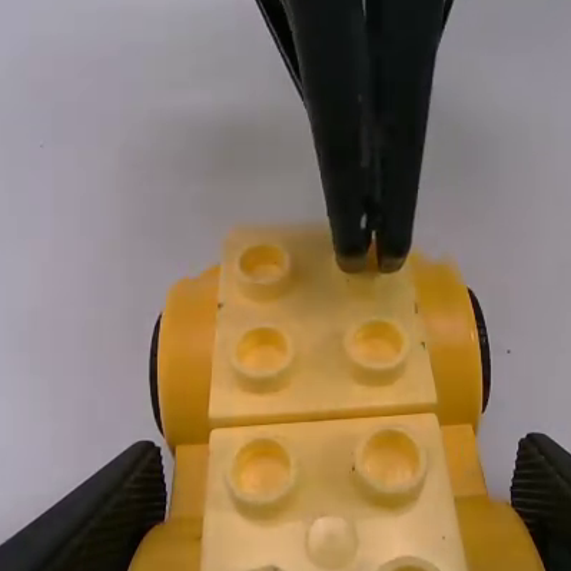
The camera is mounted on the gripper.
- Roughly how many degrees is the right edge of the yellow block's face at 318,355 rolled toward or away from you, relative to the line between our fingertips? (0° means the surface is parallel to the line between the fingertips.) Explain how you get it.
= Normal (right, down, forward): [-0.08, -0.57, -0.81]
Line between the fingertips: [1.00, 0.00, -0.10]
Result: 0°
